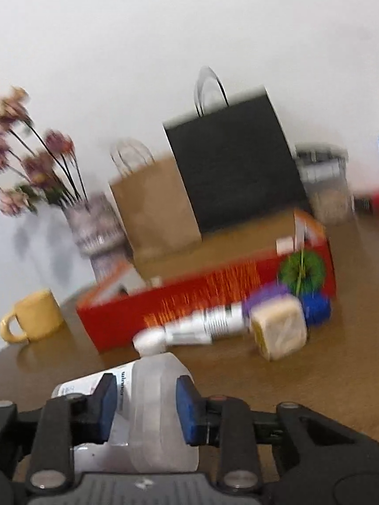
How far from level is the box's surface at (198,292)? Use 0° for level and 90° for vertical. 87 degrees
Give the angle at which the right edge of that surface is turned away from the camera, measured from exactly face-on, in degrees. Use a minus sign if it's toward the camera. -7
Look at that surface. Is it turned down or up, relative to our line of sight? down
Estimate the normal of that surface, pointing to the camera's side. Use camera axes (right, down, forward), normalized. [-0.13, 0.29, -0.95]
